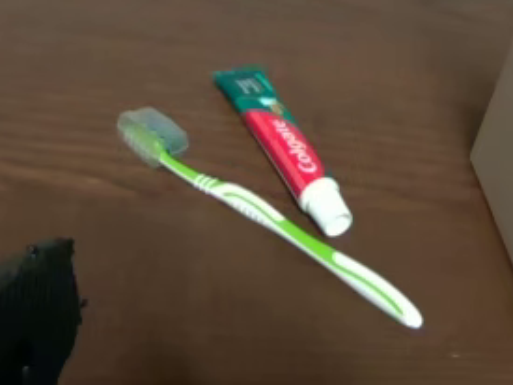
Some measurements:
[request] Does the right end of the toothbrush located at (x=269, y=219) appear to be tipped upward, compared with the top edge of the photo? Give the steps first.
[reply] Ends: right (x=423, y=319); left (x=117, y=120)
Result: no
